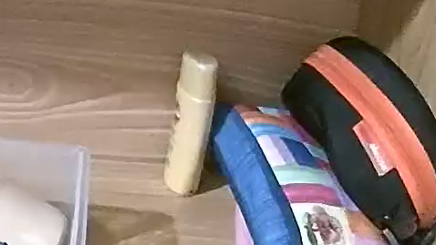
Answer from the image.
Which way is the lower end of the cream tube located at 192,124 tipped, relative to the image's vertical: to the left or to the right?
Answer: To the left.
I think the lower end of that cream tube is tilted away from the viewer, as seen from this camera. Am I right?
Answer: Yes.
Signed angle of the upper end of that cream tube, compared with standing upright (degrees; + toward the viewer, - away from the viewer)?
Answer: 0
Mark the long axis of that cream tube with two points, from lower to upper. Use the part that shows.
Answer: 179,194 and 202,54
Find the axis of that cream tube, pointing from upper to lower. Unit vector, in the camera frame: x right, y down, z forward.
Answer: (-0.19, 0.91, 0.38)
